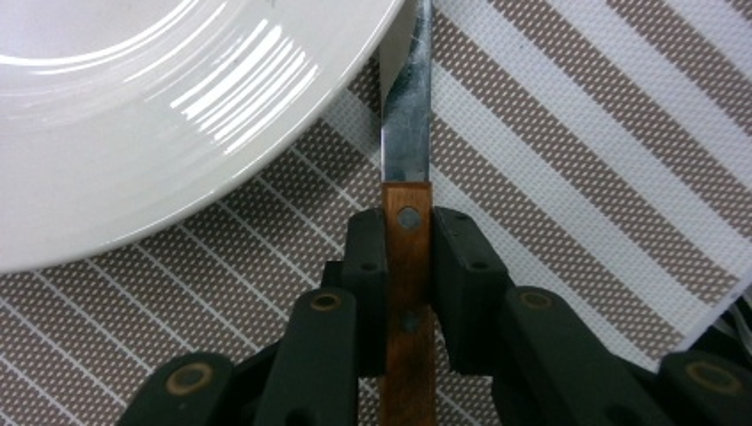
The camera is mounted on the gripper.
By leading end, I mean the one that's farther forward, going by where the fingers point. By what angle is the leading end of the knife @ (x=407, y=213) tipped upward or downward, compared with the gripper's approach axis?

Up by 71 degrees

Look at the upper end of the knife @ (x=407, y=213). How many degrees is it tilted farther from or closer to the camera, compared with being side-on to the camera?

Farther by 2 degrees

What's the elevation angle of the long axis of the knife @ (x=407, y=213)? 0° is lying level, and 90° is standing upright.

4 degrees

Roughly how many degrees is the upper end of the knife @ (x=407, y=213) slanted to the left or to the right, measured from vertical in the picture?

Left by 1 degree

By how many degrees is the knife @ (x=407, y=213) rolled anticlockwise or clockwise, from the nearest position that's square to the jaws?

Anticlockwise by 1 degree

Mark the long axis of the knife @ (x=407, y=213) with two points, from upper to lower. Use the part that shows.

(x=402, y=1) and (x=412, y=425)

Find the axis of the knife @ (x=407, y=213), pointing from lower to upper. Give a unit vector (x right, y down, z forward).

x=-0.02, y=-1.00, z=0.02

